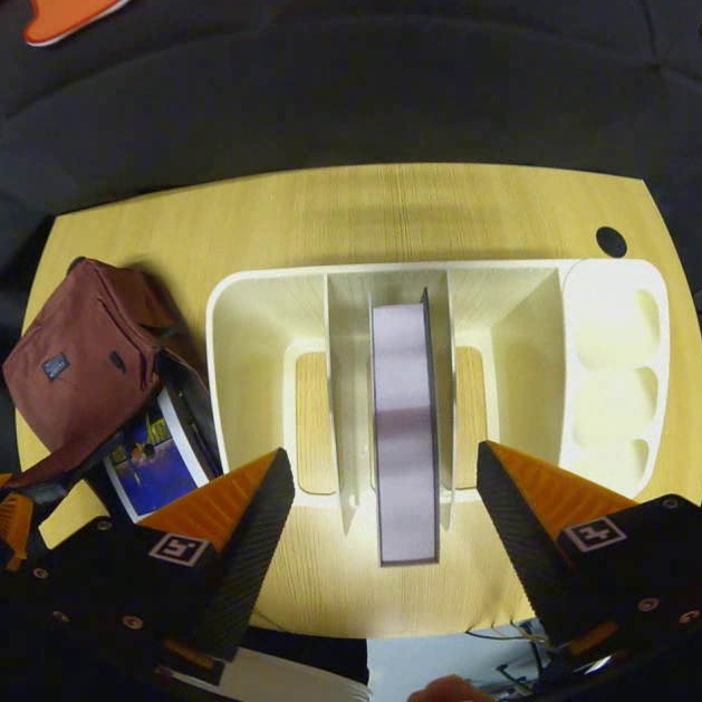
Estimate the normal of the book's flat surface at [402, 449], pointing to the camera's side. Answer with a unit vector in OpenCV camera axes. (-0.07, -0.19, -0.98)
